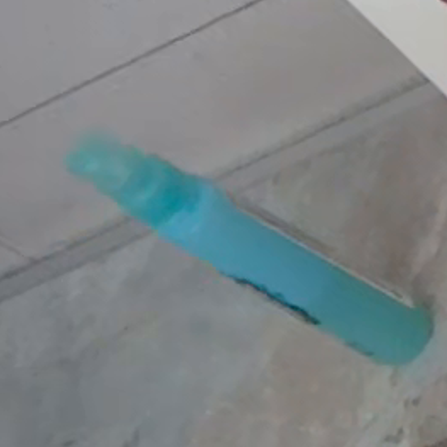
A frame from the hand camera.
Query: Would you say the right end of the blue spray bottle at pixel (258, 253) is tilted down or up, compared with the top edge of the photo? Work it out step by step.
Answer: Ends: right (422, 351); left (75, 144)
Result: Down.
